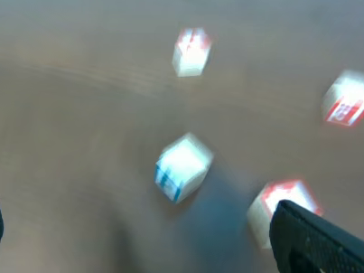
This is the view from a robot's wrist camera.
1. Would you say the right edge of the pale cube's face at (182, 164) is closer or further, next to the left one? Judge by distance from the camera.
Further
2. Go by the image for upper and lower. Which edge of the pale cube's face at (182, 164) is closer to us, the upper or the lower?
Lower
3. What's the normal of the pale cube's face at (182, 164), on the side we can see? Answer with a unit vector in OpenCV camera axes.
x=0.16, y=-0.58, z=-0.80
